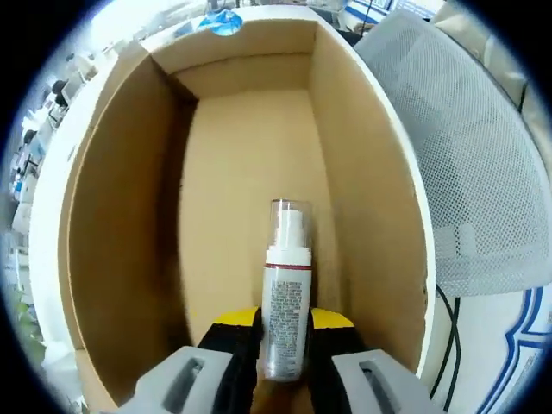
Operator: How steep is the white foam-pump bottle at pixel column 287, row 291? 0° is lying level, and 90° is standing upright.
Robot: 5 deg
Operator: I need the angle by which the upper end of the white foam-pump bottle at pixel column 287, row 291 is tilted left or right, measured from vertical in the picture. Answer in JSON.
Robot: {"direction": "right", "degrees": 4}
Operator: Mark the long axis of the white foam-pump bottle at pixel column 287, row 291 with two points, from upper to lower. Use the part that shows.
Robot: column 292, row 200 and column 280, row 381
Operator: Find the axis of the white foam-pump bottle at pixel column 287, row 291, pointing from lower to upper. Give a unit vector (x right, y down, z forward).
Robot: x=0.07, y=-0.94, z=0.33
